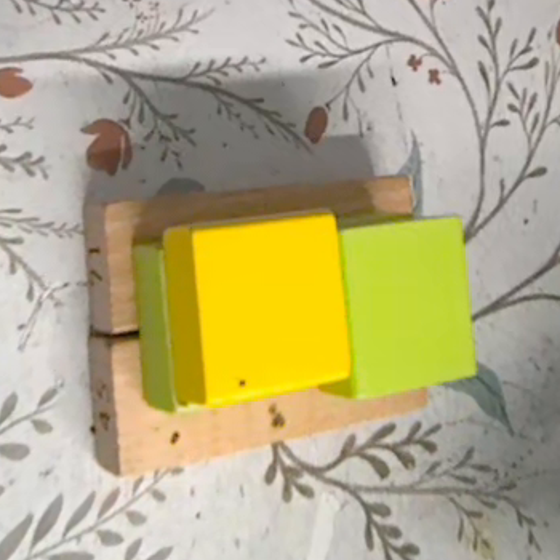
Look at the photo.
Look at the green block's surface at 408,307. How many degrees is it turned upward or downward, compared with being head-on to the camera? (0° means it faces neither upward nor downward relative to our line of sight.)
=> down by 2 degrees
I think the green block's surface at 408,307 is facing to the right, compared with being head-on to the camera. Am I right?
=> yes
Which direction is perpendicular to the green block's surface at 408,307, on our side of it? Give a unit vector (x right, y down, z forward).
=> [0.47, 0.02, -0.88]
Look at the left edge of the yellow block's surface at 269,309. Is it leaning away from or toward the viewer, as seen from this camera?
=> toward
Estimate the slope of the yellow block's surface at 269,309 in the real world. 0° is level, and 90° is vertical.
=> 1 degree
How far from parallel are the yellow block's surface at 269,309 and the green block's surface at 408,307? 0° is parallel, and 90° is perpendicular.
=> 1 degree
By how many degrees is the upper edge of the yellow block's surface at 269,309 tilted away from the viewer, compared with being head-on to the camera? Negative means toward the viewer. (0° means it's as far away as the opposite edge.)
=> -2
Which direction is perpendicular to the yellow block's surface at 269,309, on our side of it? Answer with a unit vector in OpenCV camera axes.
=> [0.46, 0.01, -0.89]
